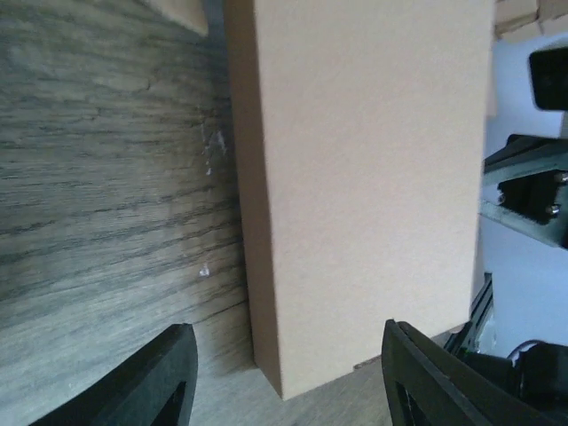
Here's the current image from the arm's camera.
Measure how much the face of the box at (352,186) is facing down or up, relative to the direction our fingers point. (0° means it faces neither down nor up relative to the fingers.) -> 12 deg up
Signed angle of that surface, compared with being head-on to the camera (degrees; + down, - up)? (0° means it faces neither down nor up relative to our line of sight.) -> 9
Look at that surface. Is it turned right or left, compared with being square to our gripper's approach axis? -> right
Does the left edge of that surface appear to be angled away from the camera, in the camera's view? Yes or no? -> no
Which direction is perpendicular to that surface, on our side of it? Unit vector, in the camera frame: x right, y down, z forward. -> x=0.45, y=0.19, z=-0.88
